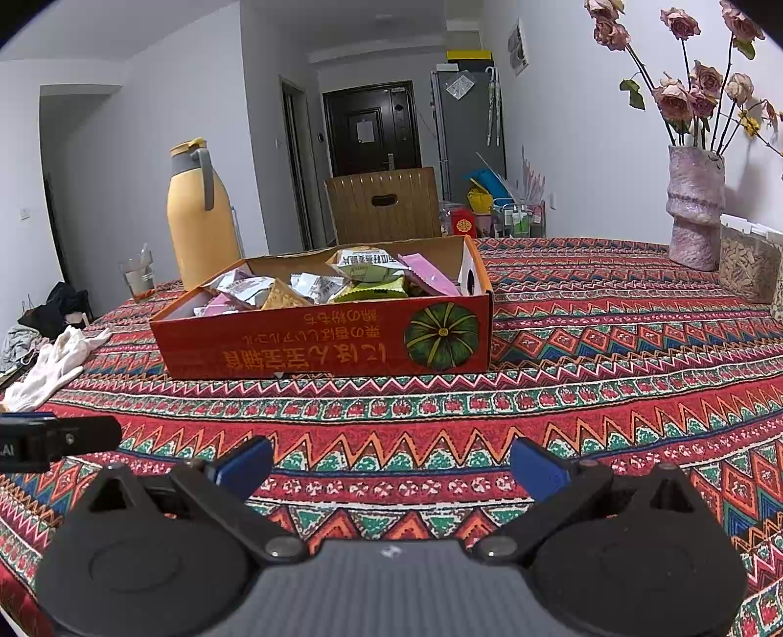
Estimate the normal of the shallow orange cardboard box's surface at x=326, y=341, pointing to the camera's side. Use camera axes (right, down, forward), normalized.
x=-0.10, y=0.46, z=-0.88
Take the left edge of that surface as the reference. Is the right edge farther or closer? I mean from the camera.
closer
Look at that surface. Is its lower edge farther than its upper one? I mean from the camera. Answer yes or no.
yes
